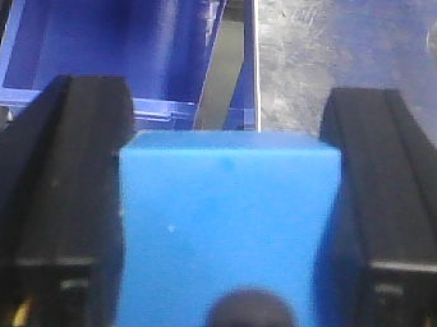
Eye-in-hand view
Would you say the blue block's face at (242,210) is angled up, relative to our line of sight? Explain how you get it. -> Normal (right, down, forward): (0.19, 0.18, -0.97)
Result: No
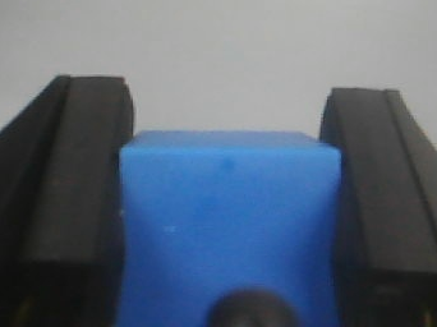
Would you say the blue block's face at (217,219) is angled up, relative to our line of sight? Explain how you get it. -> Normal (right, down, forward): (-0.05, 0.16, -0.99)
Result: No
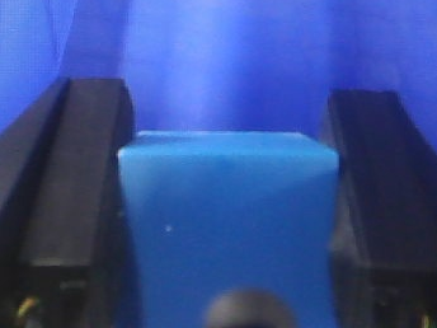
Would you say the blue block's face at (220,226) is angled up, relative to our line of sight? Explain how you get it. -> Normal (right, down, forward): (0.03, 0.34, -0.94)
Result: No
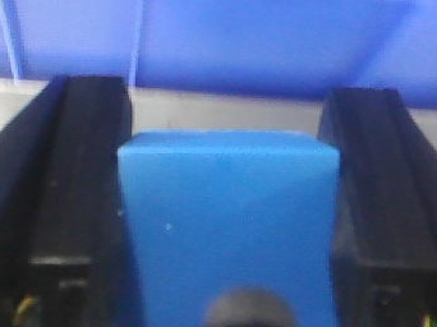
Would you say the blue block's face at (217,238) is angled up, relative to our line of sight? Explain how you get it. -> Normal (right, down, forward): (0.20, 0.30, -0.93)
Result: No
